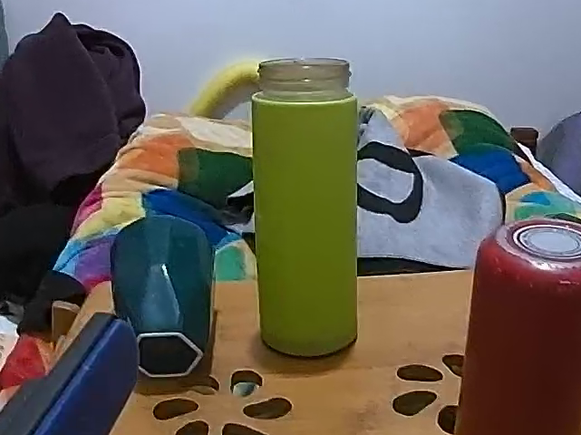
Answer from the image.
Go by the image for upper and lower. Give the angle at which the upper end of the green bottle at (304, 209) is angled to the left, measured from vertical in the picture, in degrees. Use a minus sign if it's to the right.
0
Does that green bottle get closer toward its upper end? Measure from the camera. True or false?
true
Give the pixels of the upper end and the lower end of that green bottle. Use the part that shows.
(306, 59) and (306, 358)
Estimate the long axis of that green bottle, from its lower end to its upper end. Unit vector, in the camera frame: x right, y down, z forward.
(-0.01, -0.93, -0.36)
